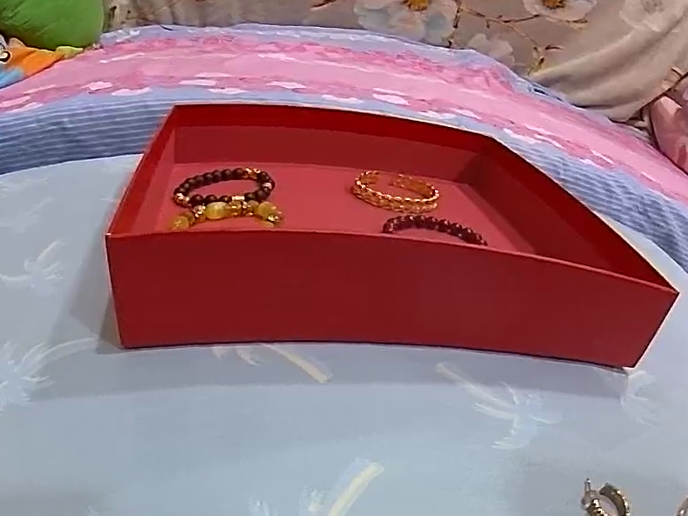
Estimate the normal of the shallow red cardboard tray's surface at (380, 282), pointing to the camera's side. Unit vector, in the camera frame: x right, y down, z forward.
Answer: x=0.17, y=0.50, z=-0.85
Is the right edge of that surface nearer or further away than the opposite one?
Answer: further away
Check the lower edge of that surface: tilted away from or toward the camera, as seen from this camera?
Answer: away
